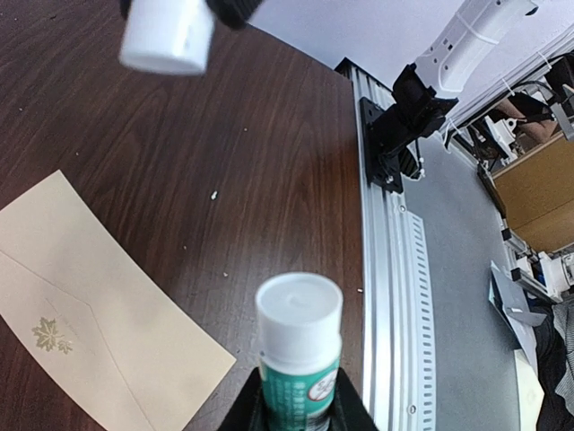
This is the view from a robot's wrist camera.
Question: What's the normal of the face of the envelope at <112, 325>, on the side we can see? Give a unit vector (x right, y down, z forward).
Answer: (0.49, -0.43, -0.75)

